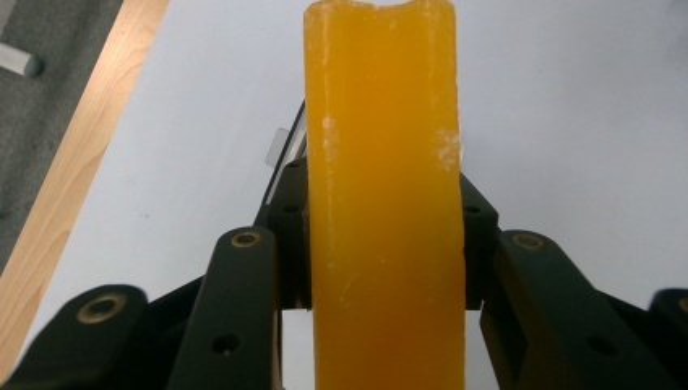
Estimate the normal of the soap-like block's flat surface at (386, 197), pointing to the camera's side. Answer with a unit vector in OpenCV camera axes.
x=0.03, y=-0.01, z=-1.00
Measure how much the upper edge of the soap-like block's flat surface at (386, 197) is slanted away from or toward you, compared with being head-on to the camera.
0 degrees.
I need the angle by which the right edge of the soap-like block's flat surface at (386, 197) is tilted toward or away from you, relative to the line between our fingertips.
Away by 2 degrees.
